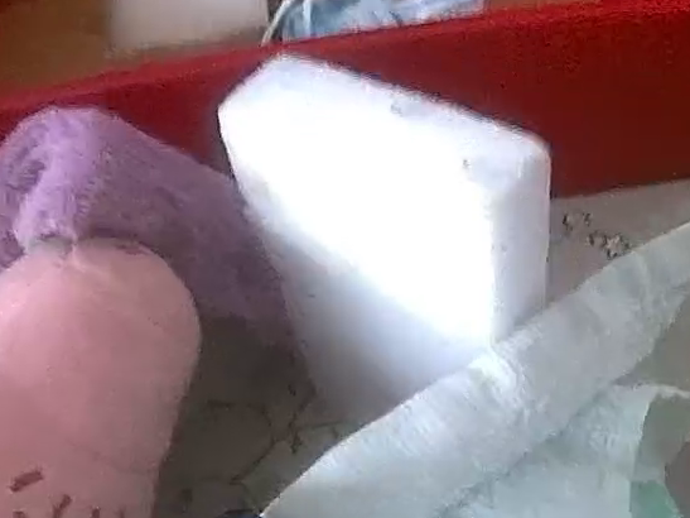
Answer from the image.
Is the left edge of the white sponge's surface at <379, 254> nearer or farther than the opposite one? Farther
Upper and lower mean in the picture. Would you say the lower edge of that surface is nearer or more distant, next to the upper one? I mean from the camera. More distant
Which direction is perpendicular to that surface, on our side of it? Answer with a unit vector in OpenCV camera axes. x=-0.57, y=0.60, z=-0.56
